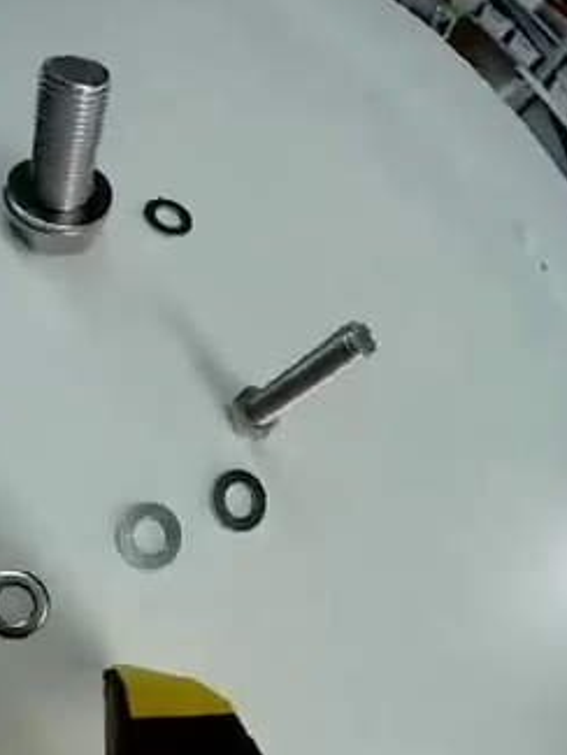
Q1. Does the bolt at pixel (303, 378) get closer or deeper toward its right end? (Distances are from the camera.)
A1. Closer.

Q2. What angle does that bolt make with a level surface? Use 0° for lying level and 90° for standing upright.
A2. 89 degrees.

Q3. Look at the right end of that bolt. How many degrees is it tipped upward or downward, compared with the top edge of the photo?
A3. Up by 36 degrees.

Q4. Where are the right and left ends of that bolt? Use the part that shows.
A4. (369, 328) and (234, 425)

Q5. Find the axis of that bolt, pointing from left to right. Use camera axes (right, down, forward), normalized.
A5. x=0.52, y=-0.37, z=-0.77

